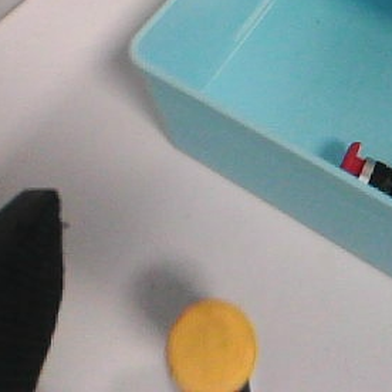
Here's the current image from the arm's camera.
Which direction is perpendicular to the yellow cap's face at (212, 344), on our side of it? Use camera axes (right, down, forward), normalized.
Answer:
x=-0.12, y=-0.35, z=-0.93
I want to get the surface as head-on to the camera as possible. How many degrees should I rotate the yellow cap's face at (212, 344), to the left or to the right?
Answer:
turn it 6° right
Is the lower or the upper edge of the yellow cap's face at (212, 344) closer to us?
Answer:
lower
